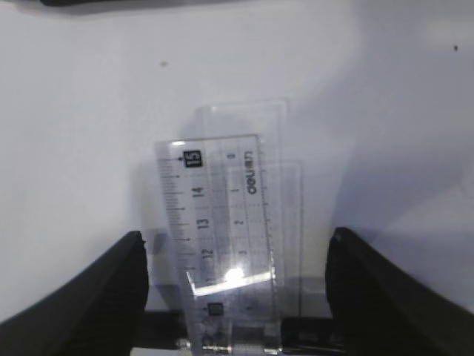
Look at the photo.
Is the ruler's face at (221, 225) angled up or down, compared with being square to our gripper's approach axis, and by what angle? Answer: 4 degrees up.
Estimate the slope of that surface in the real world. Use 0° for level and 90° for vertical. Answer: 10 degrees.
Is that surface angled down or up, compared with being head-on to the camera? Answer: Down.
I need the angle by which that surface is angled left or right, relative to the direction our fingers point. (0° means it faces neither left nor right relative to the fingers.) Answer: 5 degrees left.
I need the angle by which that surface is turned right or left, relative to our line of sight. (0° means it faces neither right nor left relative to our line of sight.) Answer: 7 degrees left.
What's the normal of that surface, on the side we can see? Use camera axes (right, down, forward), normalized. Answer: [-0.07, 0.39, -0.92]
